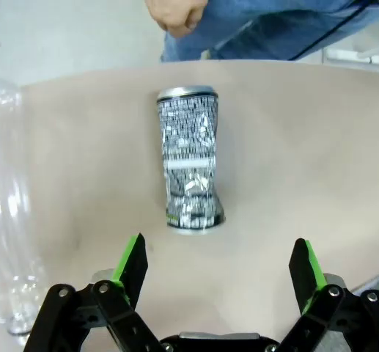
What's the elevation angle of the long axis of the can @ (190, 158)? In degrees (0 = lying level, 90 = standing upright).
2°

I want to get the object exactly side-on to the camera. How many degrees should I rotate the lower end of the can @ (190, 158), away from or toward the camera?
turn it 6° toward the camera

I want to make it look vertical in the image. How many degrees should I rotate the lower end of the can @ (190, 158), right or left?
turn it 4° left

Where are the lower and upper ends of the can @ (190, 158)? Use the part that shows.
(195, 229) and (185, 86)

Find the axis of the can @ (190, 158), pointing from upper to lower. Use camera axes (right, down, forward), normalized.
(0.08, 0.98, 0.17)

